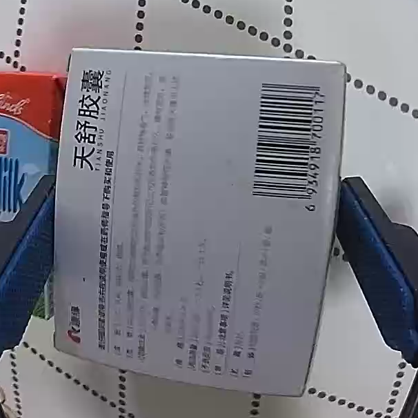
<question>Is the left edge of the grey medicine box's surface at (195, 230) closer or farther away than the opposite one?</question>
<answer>Farther away</answer>
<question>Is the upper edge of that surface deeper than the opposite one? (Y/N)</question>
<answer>N</answer>
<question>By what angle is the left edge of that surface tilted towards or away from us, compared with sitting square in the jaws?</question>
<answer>12 deg away</answer>
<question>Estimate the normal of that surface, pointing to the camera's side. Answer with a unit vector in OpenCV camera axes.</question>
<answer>x=-0.19, y=0.18, z=-0.97</answer>
